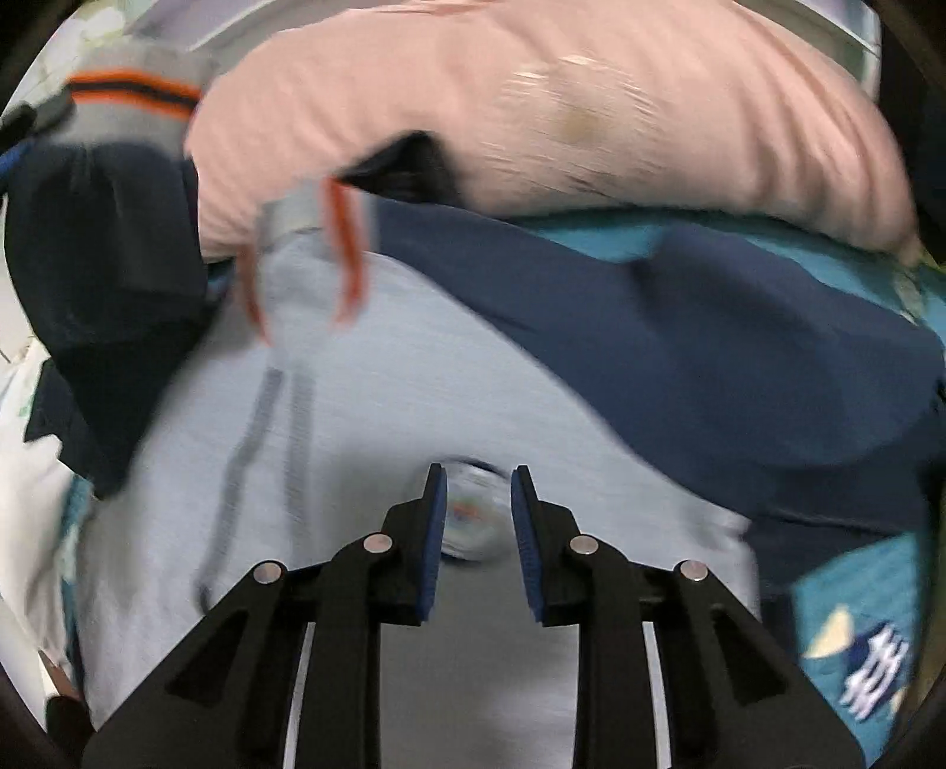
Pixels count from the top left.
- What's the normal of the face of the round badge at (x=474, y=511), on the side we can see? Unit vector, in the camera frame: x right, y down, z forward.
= x=-0.09, y=-0.50, z=-0.86
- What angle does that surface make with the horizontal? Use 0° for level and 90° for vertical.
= 2 degrees
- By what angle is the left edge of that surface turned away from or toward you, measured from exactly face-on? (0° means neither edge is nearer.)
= 5 degrees away
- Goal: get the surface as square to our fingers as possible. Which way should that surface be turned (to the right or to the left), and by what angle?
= Turn it 7 degrees right
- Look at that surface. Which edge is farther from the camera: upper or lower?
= Upper
